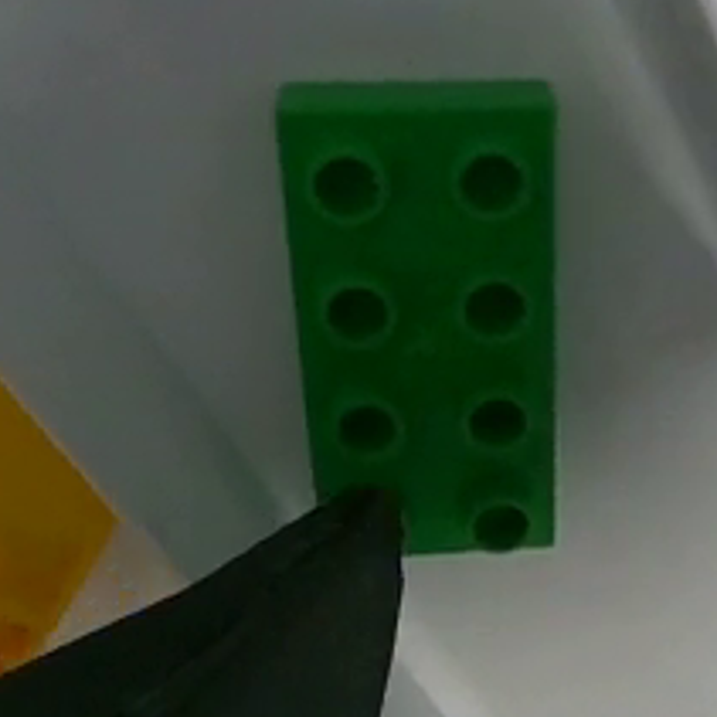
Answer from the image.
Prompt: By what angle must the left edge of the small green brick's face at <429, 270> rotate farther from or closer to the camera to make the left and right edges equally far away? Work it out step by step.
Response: Normal (right, down, forward): (-0.05, 0.50, -0.87)
Result: 0°

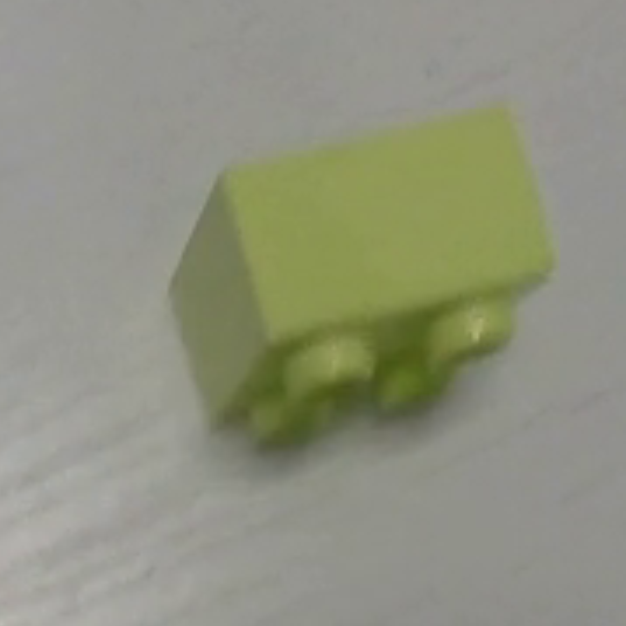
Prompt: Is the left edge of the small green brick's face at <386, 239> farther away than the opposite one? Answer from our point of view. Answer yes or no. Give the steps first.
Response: Normal (right, down, forward): (0.23, -0.31, -0.92)
Result: no

